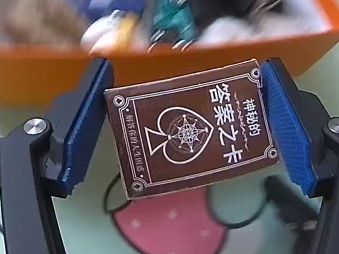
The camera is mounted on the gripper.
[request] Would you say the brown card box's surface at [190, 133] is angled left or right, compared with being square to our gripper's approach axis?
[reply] right
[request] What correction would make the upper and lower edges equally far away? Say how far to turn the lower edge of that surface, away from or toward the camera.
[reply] turn it toward the camera by 3°
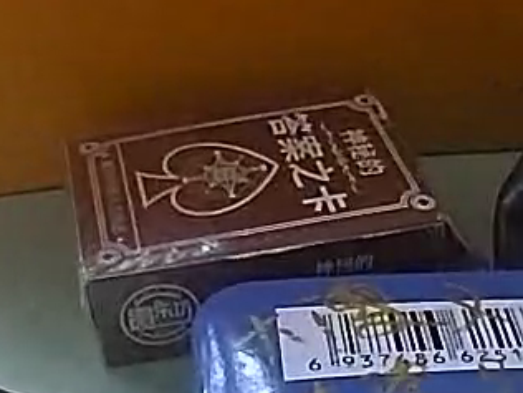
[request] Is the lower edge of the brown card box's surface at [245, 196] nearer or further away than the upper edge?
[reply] nearer
